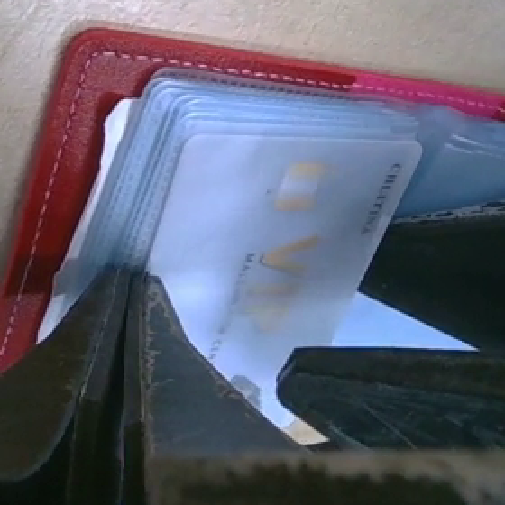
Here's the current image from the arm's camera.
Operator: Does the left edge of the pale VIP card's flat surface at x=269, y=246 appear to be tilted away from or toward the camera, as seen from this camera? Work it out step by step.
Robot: Normal (right, down, forward): (0.43, 0.64, -0.64)
Result: Toward.
